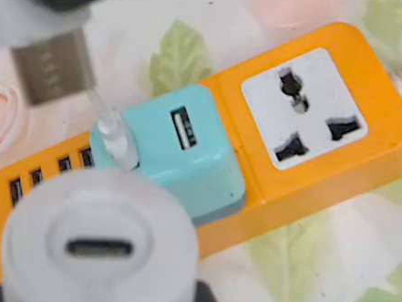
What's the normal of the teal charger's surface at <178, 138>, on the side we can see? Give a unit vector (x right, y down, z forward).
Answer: (-0.18, -0.41, -0.89)
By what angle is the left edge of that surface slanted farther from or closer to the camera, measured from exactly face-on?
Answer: farther from the camera by 13 degrees
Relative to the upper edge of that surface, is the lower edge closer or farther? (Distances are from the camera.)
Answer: closer
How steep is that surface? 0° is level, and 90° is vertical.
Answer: 6 degrees
